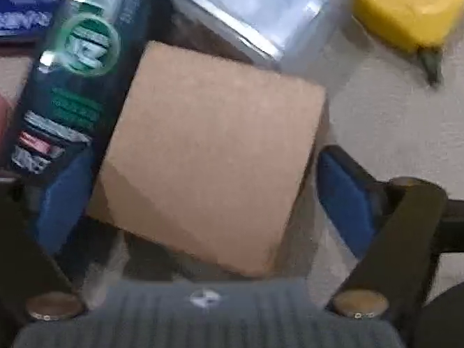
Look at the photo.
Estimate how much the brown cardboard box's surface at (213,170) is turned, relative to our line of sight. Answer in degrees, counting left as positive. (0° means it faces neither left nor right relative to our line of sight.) 12
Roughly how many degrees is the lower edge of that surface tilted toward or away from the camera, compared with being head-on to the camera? toward the camera by 6°
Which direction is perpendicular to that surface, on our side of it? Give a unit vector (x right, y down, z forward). x=-0.16, y=-0.09, z=-0.98
